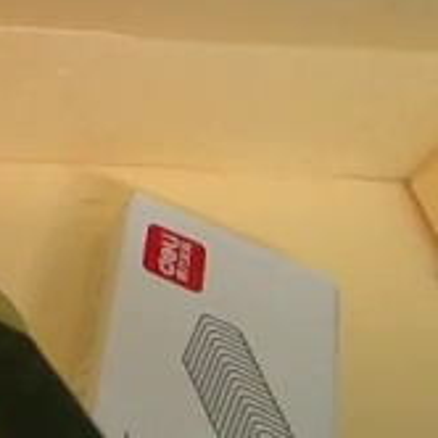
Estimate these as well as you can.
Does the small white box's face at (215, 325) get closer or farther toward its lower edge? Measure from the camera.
closer
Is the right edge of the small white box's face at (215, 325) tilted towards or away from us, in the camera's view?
away from us
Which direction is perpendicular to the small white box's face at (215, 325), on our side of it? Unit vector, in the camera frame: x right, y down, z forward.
[0.44, -0.40, -0.81]
